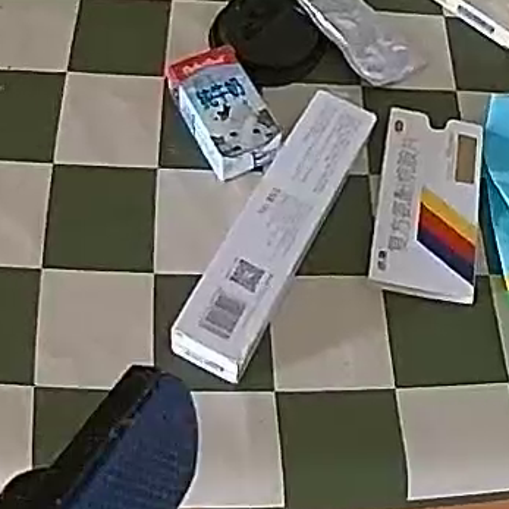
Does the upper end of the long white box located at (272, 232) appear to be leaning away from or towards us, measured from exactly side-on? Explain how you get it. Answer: Ends: upper (351, 100); lower (196, 366)
Axis, lower to upper (right, down, forward): [0.46, -0.77, 0.45]
Result: Away
